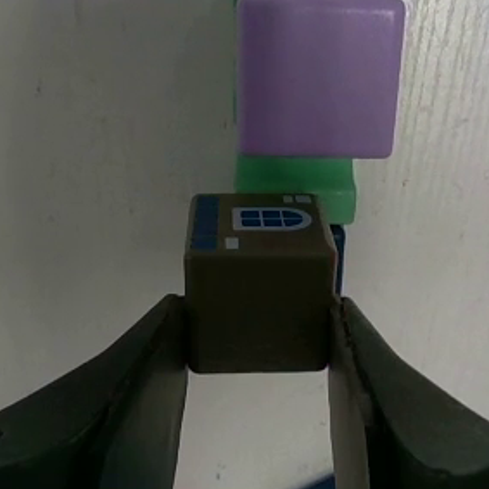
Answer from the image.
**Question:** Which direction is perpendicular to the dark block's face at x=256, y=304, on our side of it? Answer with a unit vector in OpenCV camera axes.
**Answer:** (0.01, 0.41, -0.91)

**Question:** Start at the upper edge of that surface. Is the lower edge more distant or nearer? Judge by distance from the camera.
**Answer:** More distant.

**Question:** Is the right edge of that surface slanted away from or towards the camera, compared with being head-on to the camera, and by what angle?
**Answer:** 2° away.

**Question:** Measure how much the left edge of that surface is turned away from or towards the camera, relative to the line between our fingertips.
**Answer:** 4° towards.

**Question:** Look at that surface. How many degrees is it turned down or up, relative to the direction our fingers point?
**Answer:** 27° up.

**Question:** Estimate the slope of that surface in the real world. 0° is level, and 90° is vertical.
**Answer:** 4°.

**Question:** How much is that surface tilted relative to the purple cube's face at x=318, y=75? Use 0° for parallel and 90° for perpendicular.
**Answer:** 2°.

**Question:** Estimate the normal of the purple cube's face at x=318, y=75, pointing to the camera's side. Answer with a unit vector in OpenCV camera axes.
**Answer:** (-0.03, 0.43, -0.90)

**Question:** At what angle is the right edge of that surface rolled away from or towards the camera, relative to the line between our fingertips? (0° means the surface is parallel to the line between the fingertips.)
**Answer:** 2° away.

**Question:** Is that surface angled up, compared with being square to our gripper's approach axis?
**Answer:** Yes.

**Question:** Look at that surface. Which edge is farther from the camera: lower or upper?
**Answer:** Lower.

